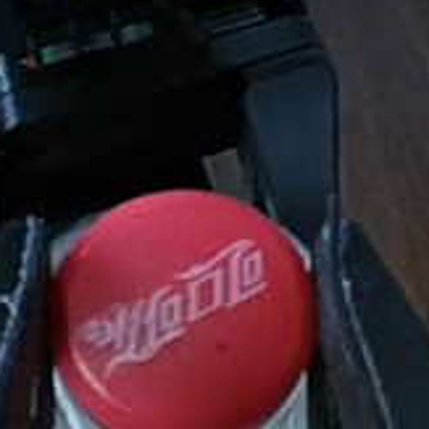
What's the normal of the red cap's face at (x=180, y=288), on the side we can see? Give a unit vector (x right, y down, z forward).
x=-0.06, y=-0.19, z=-0.98

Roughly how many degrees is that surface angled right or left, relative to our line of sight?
6° left

